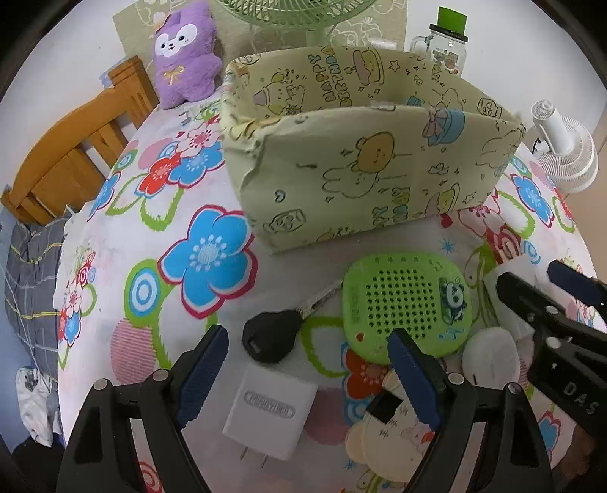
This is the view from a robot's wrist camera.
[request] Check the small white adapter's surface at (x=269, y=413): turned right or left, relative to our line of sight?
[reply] left
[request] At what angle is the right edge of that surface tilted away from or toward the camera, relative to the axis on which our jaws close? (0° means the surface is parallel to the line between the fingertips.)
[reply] toward by 5 degrees
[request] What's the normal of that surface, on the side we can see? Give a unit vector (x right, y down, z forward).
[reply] (-0.08, -0.50, -0.86)
